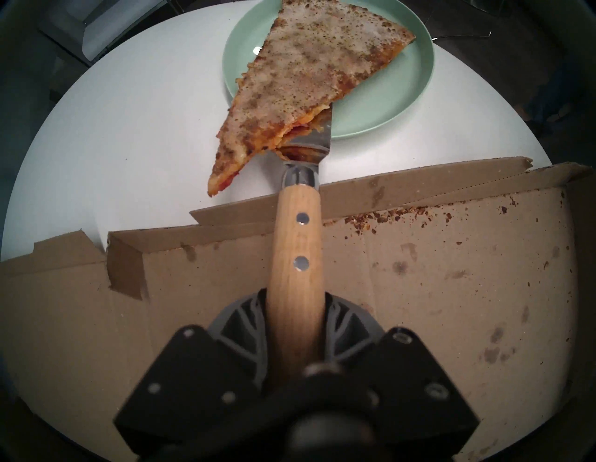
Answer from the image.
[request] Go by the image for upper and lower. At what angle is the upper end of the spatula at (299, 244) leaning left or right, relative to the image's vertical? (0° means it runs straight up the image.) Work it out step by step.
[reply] Ends: upper (306, 106); lower (292, 388)
Result: right by 3 degrees
